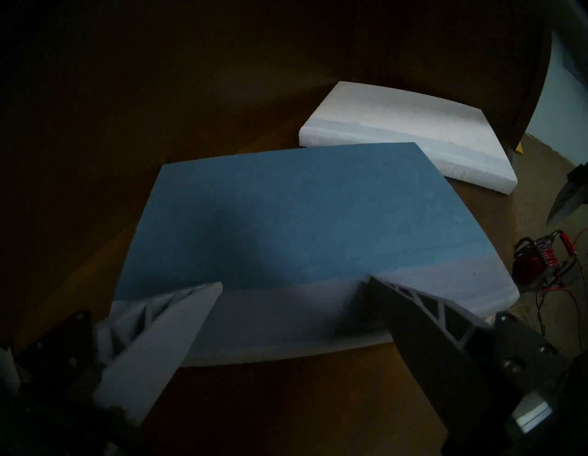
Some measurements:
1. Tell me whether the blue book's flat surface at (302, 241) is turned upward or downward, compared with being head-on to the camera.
Up
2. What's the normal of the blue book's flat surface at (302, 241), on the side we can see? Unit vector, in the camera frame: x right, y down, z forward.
x=-0.05, y=-0.60, z=-0.80
